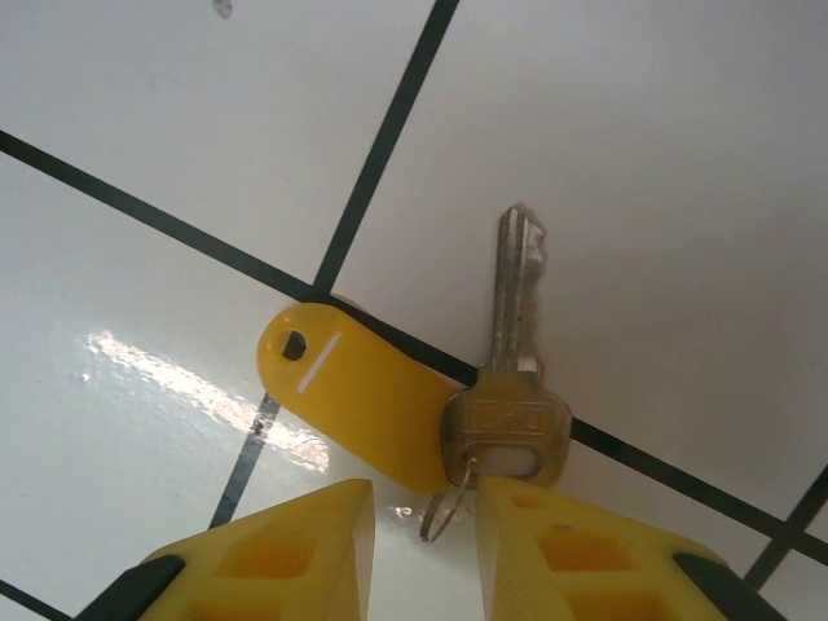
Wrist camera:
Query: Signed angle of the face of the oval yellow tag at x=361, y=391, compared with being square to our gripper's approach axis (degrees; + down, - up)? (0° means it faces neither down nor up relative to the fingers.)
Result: -17
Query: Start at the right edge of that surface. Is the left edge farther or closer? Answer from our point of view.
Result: Farther
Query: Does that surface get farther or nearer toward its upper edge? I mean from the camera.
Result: Nearer
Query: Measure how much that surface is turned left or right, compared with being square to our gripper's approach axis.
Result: 7° left
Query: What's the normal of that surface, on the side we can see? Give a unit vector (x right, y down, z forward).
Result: x=-0.12, y=0.16, z=-0.98
